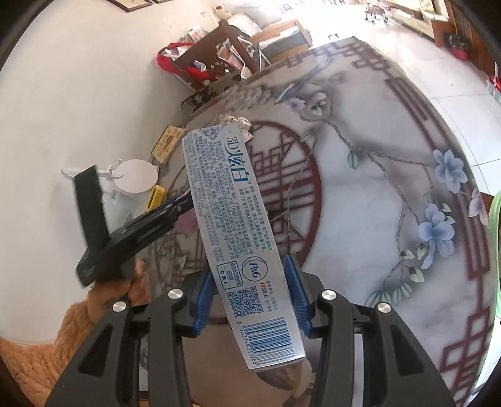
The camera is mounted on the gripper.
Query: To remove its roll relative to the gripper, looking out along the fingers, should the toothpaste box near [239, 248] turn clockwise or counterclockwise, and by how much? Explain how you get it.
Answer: Ends: upper [208, 127]; lower [276, 366]
Axis, lower to upper (right, down, forward): [-0.27, -0.94, 0.20]
Fingers: [0.00, -0.22, 0.98]
Result: turn it CW by 18°
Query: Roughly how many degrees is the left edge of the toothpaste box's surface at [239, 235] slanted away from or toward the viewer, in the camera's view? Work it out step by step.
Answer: Normal (right, down, forward): [-0.04, -0.20, -0.98]
Result: away by 5°
